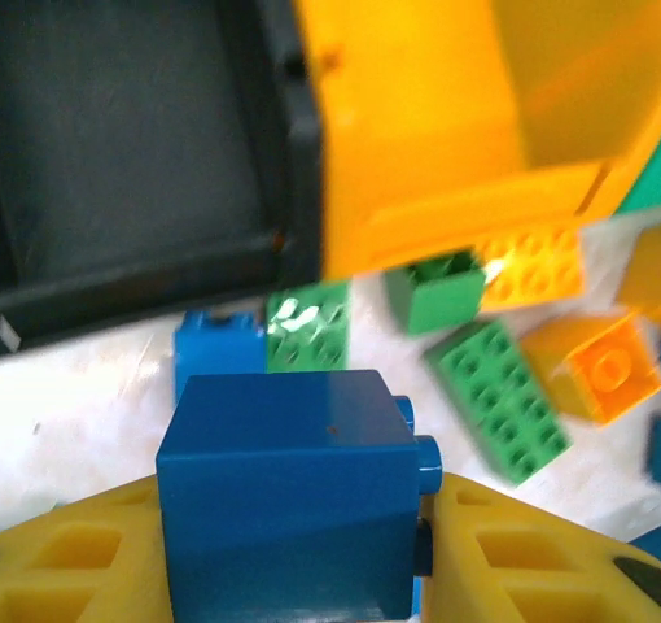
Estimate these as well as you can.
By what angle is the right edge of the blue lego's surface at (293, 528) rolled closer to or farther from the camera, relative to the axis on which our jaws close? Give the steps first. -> Normal (right, down, forward): x=0.11, y=0.25, z=-0.96
Line between the fingertips: x=1.00, y=0.01, z=0.06
Result: 3 deg farther
